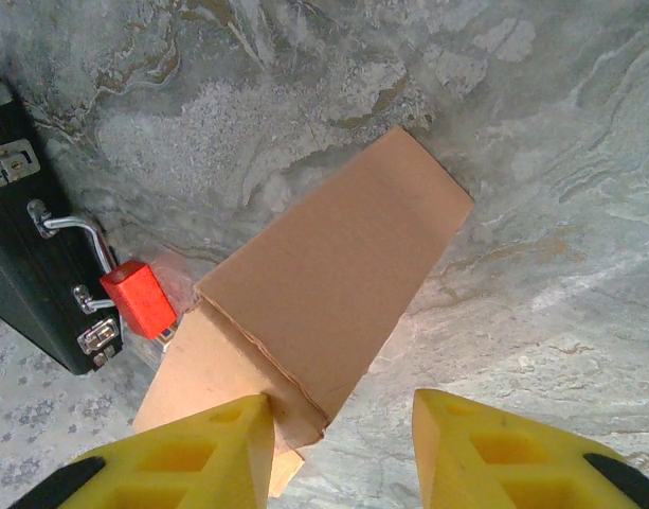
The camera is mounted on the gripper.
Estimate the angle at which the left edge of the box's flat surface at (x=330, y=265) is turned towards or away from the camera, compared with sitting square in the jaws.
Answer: 29 deg towards the camera
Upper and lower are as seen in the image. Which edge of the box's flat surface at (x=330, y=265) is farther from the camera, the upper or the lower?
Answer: the upper edge
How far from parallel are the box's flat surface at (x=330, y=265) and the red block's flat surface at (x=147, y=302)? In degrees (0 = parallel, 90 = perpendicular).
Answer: 40 deg
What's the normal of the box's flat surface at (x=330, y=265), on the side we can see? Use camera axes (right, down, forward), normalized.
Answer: (0.45, -0.45, -0.77)
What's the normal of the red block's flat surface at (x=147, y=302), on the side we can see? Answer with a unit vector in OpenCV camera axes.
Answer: (0.81, 0.10, -0.58)
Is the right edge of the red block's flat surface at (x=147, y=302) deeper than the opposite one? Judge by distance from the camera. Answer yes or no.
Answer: yes
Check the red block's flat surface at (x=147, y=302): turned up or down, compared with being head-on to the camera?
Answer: down
